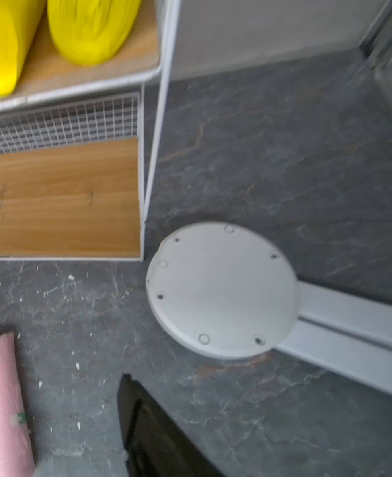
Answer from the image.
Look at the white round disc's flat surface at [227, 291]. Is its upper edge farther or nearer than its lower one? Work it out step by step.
Normal (right, down, forward): x=0.10, y=-0.41, z=-0.91
Result: farther

